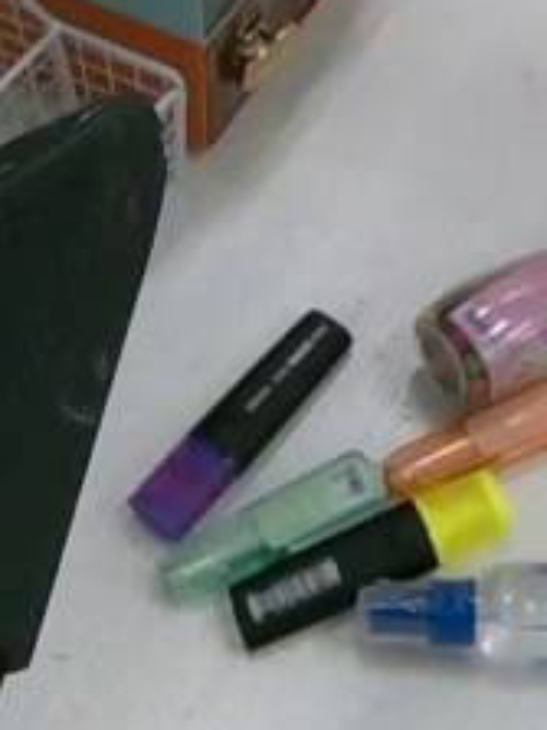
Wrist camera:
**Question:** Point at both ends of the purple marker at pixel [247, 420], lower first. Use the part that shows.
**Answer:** [150, 526] and [337, 321]

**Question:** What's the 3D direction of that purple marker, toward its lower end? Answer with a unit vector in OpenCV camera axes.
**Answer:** [-0.63, 0.67, -0.39]

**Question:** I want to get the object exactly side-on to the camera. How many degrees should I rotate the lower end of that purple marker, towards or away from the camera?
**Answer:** Turn it away from the camera by 21°

